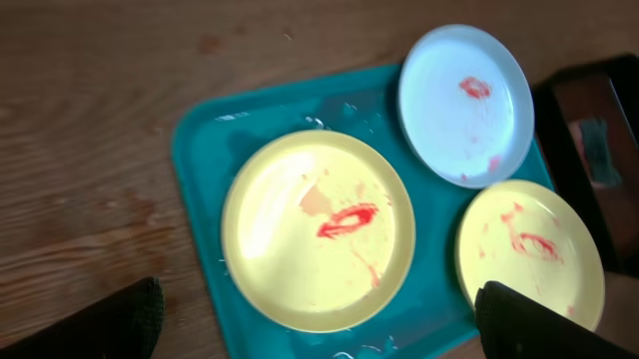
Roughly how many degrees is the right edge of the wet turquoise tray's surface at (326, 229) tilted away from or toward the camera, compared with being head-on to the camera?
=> away by 19 degrees
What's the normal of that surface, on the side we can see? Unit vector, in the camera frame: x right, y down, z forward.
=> [0.30, -0.20, -0.93]
